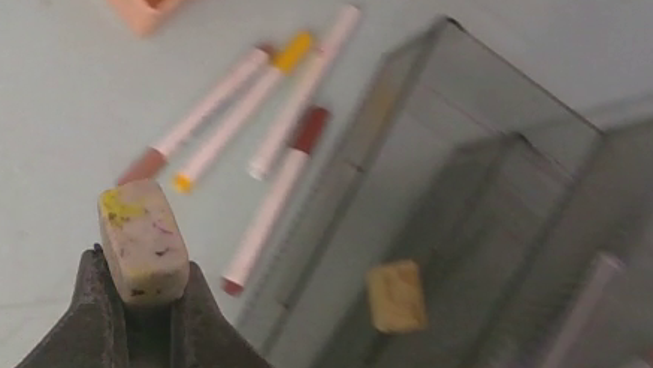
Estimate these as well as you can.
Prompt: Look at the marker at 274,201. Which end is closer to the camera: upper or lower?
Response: Lower

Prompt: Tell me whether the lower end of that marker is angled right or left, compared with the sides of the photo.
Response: Left

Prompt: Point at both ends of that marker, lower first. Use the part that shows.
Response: 227,293 and 321,108

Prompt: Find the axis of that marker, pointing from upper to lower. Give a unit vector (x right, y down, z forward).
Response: (-0.42, 0.87, -0.26)

